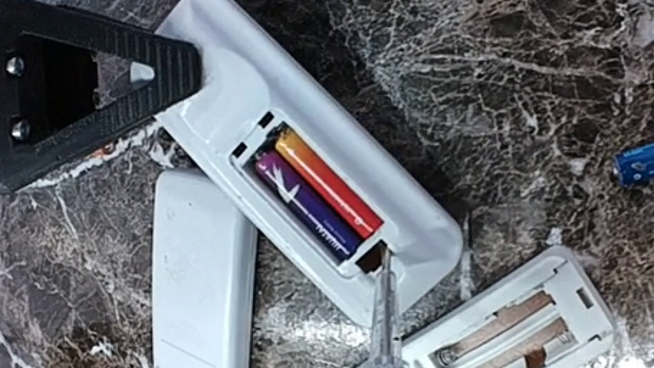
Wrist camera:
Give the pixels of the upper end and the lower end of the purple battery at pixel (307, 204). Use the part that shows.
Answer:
(262, 154) and (352, 254)
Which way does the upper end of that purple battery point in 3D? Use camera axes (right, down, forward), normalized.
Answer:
(-0.67, -0.74, 0.07)
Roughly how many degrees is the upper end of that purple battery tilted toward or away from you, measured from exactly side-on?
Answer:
4° away
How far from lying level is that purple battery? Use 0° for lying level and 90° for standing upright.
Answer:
14°
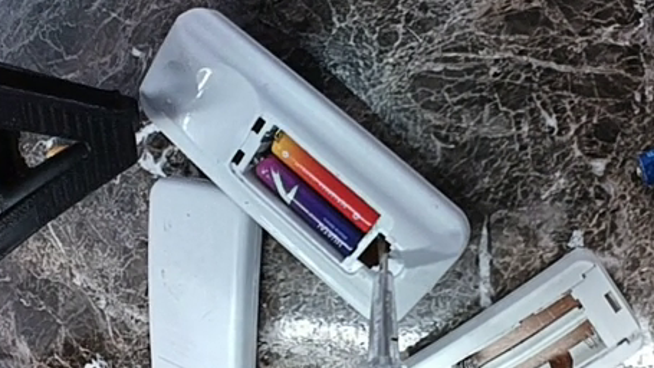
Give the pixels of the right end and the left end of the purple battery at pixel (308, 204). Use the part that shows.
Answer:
(356, 247) and (260, 161)
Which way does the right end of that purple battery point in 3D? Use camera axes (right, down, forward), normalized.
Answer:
(0.73, 0.65, -0.20)
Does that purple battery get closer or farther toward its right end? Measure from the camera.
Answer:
closer
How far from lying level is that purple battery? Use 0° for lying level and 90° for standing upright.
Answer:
6°
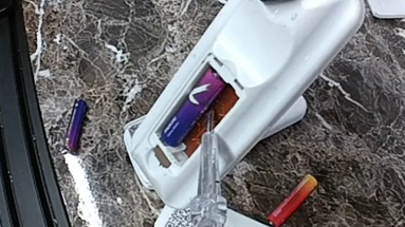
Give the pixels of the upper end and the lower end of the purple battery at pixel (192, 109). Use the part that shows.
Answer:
(218, 74) and (166, 144)
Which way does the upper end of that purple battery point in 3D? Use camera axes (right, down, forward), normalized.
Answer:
(0.56, -0.73, -0.38)
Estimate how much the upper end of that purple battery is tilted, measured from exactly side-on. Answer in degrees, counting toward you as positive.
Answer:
23
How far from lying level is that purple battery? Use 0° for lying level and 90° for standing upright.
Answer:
39°
